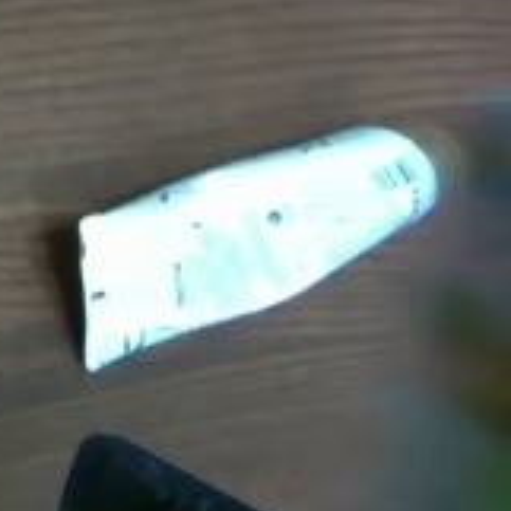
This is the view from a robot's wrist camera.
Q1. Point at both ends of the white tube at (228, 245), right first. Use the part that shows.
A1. (426, 155) and (59, 323)

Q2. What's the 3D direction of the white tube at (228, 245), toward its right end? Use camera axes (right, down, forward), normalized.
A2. x=0.64, y=-0.38, z=0.66

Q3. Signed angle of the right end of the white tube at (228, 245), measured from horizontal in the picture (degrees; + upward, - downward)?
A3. 25

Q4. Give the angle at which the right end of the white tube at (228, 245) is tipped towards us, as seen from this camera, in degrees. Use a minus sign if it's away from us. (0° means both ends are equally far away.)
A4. -42

